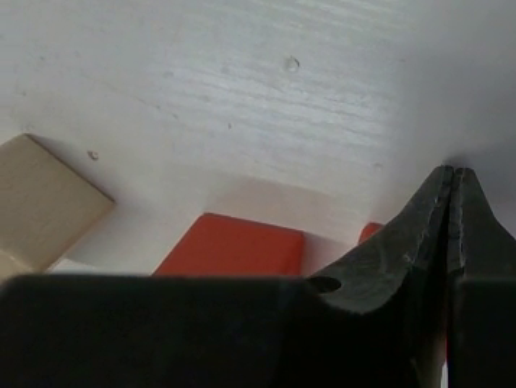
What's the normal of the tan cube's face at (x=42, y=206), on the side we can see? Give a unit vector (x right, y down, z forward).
[0.56, -0.50, -0.66]
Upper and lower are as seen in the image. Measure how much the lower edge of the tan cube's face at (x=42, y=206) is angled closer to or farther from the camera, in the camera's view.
Closer to the camera by 32°
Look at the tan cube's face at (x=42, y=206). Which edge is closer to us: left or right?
The left edge
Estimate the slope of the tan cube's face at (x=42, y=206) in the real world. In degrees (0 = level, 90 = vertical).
87°
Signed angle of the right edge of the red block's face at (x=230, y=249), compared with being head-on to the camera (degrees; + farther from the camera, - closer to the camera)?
-3
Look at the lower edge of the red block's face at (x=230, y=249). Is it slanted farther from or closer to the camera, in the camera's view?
Closer to the camera
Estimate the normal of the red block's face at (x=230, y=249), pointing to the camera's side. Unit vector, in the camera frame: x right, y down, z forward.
[0.00, -0.80, -0.60]
